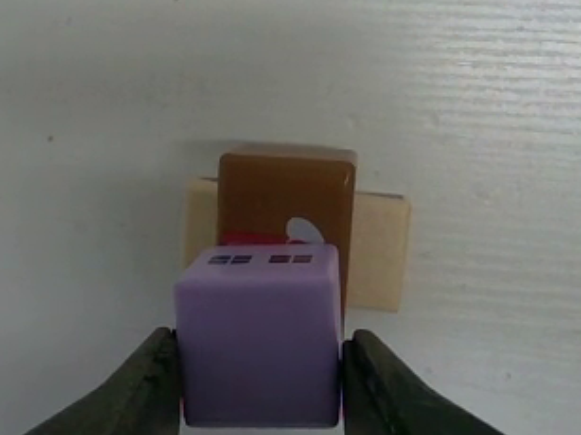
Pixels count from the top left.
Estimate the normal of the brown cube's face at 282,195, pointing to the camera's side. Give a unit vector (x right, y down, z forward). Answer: [-0.07, 0.11, -0.99]
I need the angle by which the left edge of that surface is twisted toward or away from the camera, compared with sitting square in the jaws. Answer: 6° away.
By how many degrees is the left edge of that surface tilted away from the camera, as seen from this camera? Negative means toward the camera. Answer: 5
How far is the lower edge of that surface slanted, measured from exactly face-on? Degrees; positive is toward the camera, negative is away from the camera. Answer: -5
